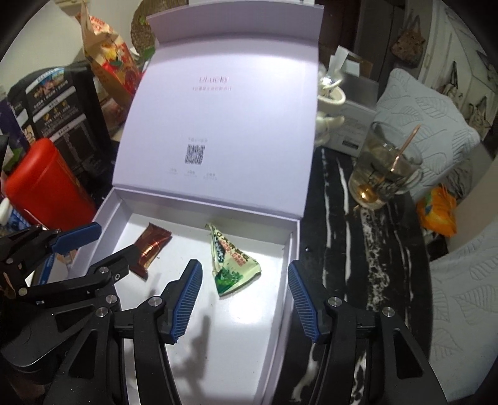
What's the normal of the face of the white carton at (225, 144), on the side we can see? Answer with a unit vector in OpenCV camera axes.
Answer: (-0.11, 0.00, -0.99)
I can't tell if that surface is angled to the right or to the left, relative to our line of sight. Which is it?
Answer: To the left
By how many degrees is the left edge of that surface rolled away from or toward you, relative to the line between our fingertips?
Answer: 8 deg away from me
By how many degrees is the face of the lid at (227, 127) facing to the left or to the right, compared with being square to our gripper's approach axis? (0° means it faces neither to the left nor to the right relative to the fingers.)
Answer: 8 deg to the left
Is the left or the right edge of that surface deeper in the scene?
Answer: The left edge
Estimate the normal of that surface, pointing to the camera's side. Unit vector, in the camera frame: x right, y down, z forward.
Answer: (-0.11, 0.00, -0.99)
